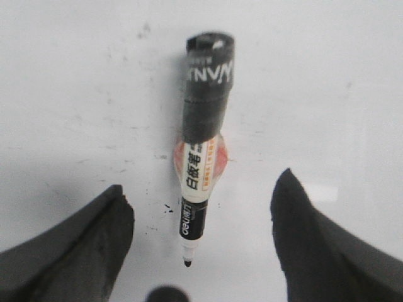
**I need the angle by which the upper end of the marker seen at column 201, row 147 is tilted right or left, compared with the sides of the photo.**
6° right.

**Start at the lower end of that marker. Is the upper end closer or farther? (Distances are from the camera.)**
Closer.

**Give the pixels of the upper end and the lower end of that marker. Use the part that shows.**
column 214, row 32 and column 188, row 266

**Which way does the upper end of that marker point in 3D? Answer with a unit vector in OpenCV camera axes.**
(0.10, -0.86, -0.50)

